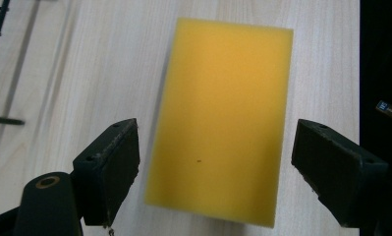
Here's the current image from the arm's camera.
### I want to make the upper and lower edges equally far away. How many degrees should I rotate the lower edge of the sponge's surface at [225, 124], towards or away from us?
Turn it away from us by 8°.

